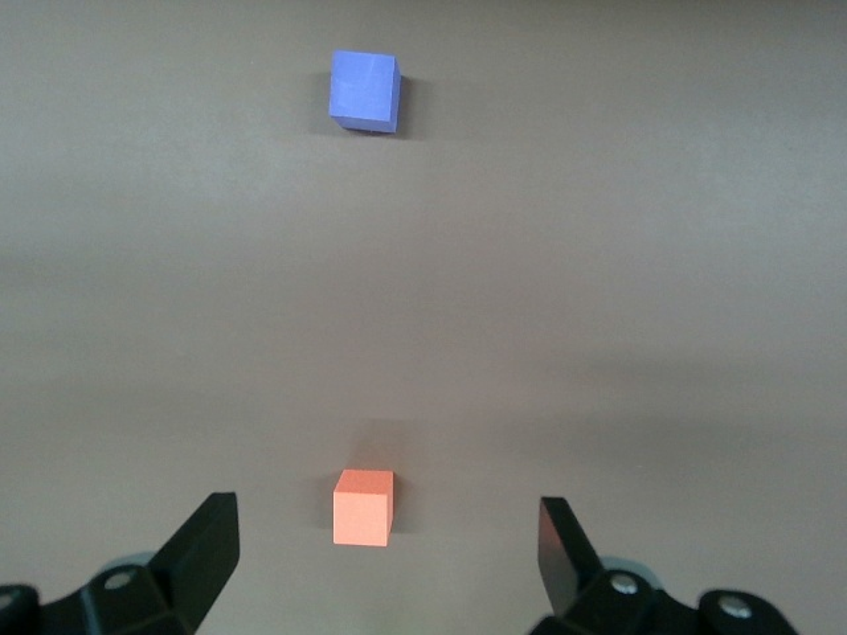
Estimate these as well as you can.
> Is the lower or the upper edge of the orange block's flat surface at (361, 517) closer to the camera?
upper
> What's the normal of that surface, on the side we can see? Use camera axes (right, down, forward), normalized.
[-0.05, 0.13, -0.99]
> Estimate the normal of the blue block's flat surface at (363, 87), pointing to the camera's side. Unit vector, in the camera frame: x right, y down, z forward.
[-0.02, 0.21, -0.98]
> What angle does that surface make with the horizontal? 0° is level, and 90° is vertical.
3°
